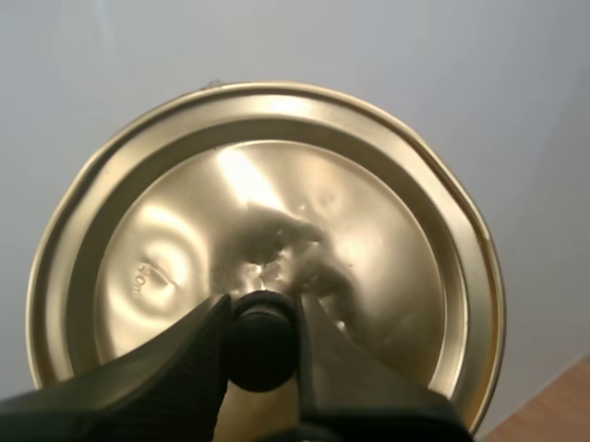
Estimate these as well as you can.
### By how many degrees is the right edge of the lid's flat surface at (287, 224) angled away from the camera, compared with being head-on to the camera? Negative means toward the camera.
-4

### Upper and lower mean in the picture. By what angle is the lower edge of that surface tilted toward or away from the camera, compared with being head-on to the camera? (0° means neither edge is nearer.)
2 degrees away from the camera

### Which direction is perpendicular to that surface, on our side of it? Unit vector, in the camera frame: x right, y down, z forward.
(-0.04, 0.03, -1.00)

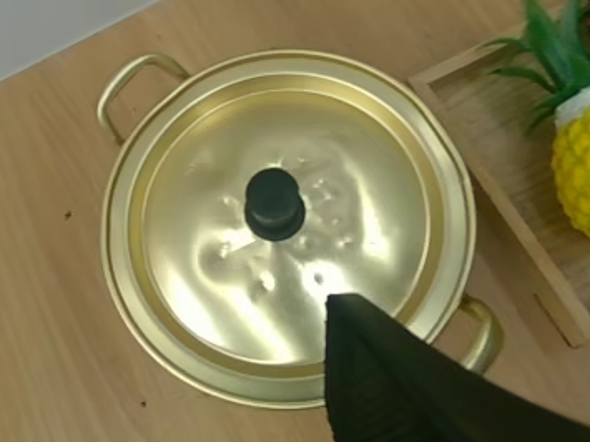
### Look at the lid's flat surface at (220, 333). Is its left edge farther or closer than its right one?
Farther

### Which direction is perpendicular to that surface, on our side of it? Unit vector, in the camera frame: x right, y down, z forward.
(-0.09, -0.29, -0.95)

